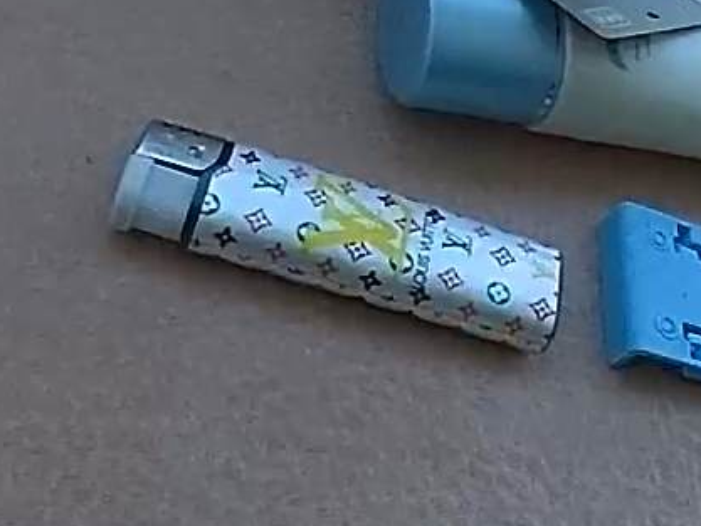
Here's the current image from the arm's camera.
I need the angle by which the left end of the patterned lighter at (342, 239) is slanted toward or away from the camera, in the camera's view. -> 6 deg toward the camera
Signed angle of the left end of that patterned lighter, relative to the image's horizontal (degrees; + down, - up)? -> -18
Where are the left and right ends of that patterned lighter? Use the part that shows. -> (122, 173) and (560, 312)
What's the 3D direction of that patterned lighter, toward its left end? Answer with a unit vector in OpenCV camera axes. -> (-0.94, -0.31, -0.12)
